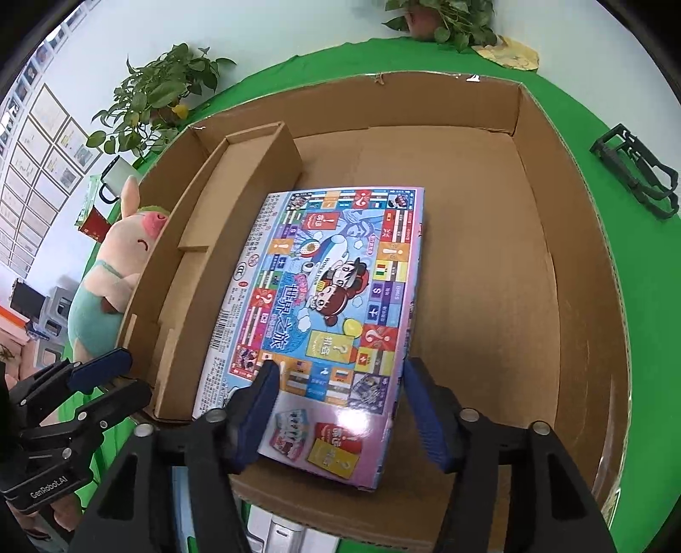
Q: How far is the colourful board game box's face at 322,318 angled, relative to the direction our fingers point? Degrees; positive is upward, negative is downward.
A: 39
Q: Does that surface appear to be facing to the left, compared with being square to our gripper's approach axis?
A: Yes
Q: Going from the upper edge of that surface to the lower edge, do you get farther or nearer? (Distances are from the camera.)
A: Nearer
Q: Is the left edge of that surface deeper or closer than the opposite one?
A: Deeper
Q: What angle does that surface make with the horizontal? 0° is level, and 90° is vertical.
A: 1°
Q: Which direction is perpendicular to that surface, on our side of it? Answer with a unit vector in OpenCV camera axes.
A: (-0.25, -0.45, -0.86)
